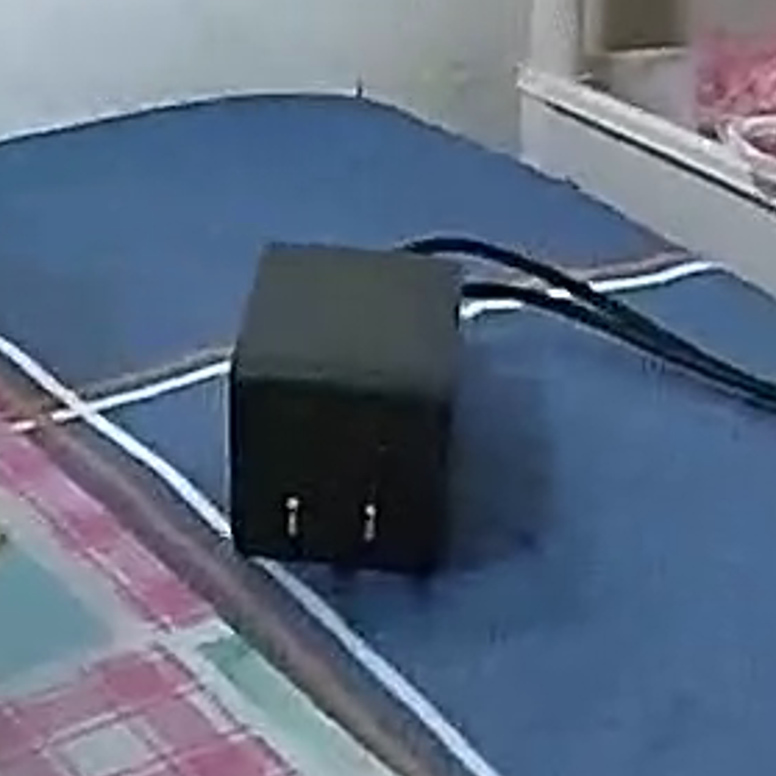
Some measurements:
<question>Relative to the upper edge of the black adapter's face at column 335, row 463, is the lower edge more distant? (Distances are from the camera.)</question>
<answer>yep</answer>
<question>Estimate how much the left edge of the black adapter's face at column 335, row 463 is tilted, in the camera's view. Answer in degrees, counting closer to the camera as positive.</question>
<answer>-4</answer>
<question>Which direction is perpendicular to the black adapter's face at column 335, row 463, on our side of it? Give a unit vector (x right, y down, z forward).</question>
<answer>x=-0.04, y=0.40, z=-0.92</answer>
